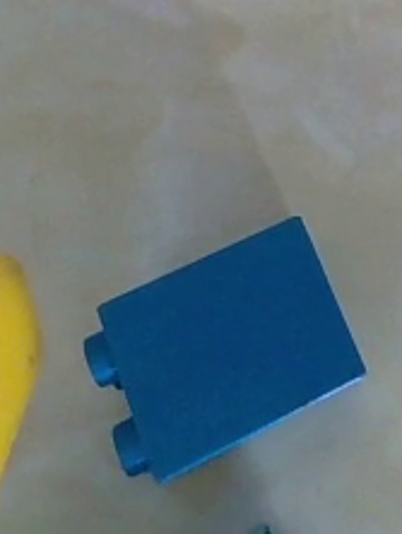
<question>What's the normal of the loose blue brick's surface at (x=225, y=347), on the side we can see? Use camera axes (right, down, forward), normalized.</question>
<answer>(-0.13, -0.17, -0.98)</answer>
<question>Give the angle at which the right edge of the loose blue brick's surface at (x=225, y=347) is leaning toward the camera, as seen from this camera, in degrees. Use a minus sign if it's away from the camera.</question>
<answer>6</answer>
